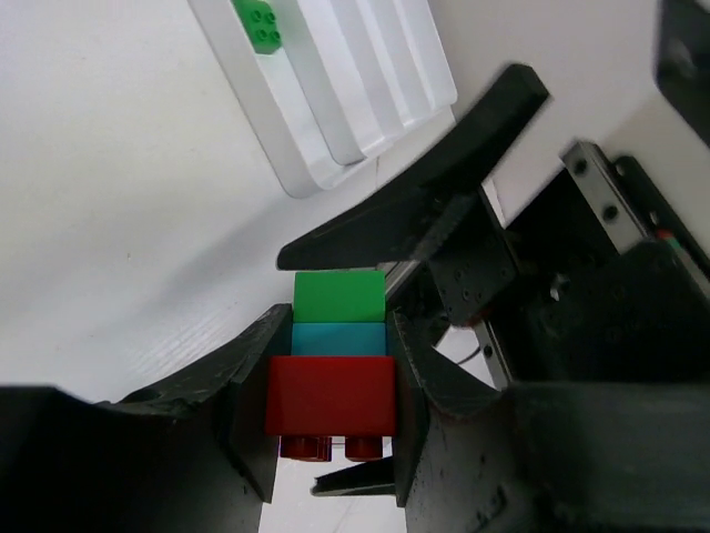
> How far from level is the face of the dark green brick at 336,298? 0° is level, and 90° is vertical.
48°.
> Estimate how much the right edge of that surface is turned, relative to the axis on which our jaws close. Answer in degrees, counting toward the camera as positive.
-2
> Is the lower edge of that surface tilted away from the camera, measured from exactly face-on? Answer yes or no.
No.
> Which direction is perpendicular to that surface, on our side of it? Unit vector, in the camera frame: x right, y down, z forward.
x=0.02, y=-0.40, z=-0.92
